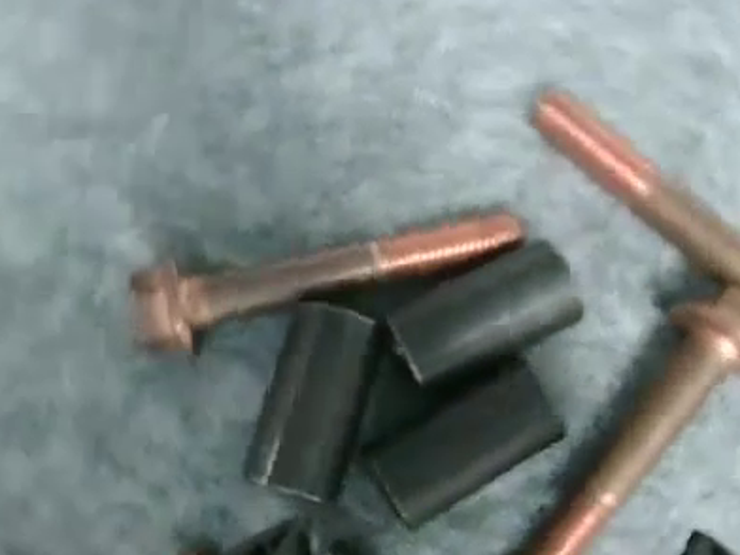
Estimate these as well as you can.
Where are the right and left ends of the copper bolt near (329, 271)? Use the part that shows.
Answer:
(521, 225) and (134, 317)
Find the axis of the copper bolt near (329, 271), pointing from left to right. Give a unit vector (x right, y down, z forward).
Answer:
[0.96, -0.23, 0.16]
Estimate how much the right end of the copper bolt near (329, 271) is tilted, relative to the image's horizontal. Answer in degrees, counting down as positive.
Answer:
-13
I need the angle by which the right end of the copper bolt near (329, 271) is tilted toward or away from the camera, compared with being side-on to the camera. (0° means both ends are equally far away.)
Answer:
Away by 7 degrees.
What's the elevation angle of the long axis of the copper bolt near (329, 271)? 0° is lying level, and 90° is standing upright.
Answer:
4 degrees.
